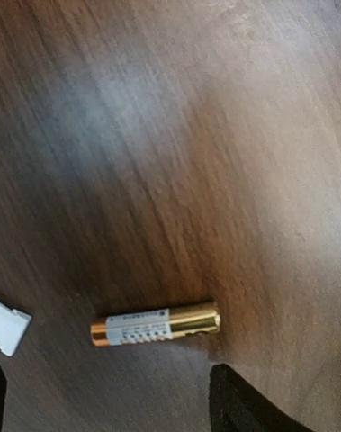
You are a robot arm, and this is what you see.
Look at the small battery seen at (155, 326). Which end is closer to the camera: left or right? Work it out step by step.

Ends: left (91, 335); right (219, 314)
Axis, right to left (right, down, forward): x=-0.97, y=0.24, z=0.07
Result: the right end

